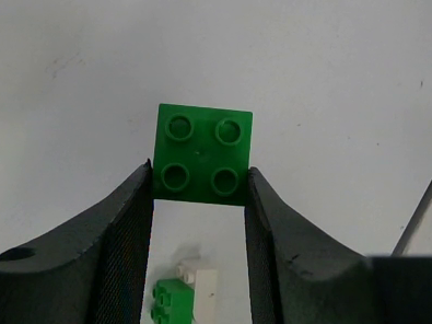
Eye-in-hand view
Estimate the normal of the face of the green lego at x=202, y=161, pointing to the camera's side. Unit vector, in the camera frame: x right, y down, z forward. (0.01, 0.06, -1.00)
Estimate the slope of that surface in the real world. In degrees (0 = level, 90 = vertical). 28 degrees
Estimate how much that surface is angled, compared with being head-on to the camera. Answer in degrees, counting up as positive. -3
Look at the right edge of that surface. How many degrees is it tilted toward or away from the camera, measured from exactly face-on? Toward the camera by 1 degree
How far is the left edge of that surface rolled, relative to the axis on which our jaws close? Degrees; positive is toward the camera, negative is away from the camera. 1
